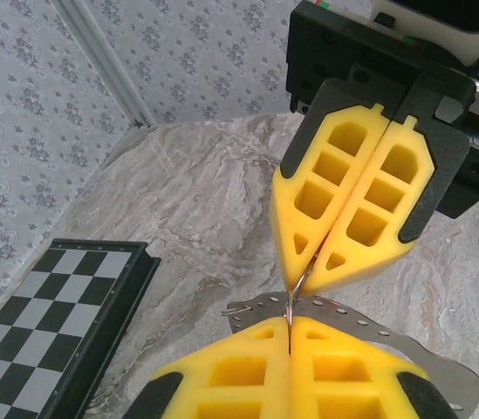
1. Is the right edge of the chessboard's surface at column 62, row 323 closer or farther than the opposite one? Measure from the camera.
closer
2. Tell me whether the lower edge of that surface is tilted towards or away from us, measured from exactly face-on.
towards us
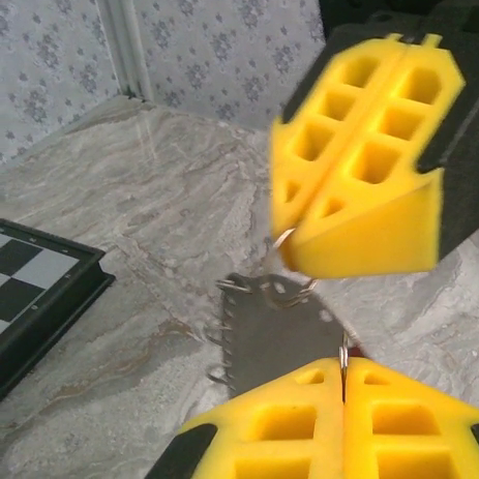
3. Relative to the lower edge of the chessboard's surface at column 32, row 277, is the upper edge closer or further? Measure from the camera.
further
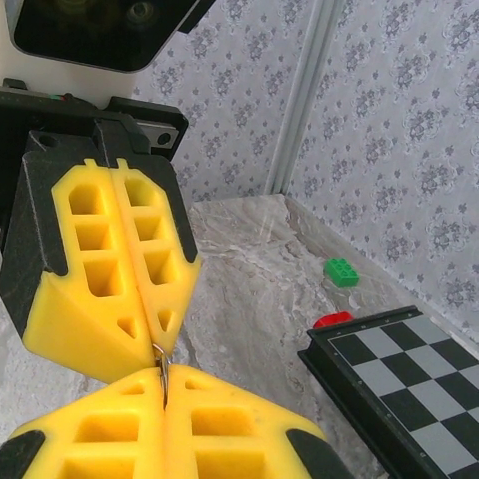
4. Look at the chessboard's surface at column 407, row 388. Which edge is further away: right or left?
the right edge
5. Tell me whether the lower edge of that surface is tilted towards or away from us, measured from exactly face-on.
towards us
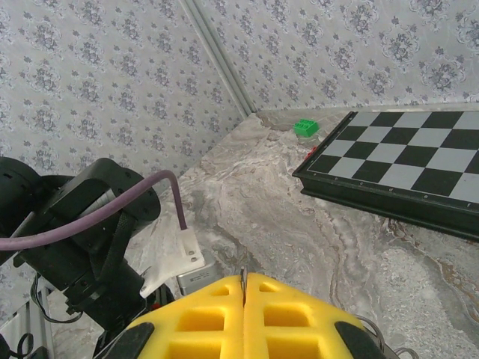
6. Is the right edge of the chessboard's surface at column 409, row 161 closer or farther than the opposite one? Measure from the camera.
closer
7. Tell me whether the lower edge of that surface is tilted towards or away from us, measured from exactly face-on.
towards us
